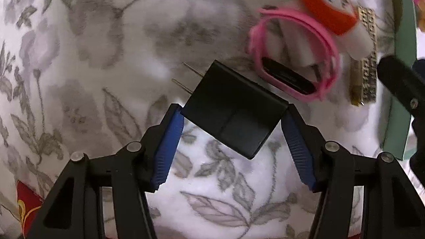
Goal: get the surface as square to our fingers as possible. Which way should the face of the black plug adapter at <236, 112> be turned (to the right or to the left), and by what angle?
Turn it to the right by 3°.
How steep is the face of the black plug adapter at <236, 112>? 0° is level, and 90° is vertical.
9°.
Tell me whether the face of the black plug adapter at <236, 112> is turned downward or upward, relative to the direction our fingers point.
Upward.
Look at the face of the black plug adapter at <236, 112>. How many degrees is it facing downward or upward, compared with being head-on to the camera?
Downward by 9°.
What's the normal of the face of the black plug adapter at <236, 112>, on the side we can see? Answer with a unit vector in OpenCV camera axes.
x=-0.12, y=0.19, z=-0.97
